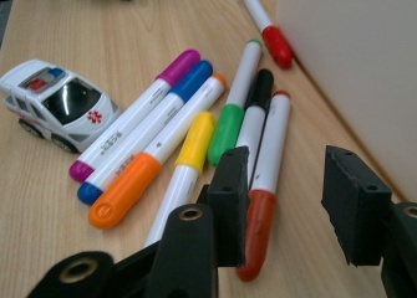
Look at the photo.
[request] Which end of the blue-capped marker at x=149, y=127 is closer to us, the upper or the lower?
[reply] Lower.
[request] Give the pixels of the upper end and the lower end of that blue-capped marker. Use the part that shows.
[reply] x=210, y=63 and x=81, y=200
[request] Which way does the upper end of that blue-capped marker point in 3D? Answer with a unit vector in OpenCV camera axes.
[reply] x=0.52, y=-0.73, z=0.44
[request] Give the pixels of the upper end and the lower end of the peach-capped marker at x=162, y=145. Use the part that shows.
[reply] x=220, y=75 and x=95, y=227
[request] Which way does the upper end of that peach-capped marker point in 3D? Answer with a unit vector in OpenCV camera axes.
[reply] x=0.50, y=-0.73, z=0.47
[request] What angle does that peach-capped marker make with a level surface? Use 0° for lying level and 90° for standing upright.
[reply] 0 degrees.
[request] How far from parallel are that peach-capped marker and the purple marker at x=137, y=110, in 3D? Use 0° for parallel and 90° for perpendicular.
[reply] 1 degree.
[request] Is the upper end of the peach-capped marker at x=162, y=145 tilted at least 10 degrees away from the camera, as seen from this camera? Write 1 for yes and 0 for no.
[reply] 1
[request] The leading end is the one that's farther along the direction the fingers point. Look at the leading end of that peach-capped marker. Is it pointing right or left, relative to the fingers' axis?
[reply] Right.
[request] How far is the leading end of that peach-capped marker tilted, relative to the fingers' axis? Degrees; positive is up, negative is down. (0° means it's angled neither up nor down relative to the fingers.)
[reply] 35
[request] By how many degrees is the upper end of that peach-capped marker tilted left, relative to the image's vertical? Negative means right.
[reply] -40
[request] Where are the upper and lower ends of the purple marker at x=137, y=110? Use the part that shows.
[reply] x=195, y=50 and x=73, y=178
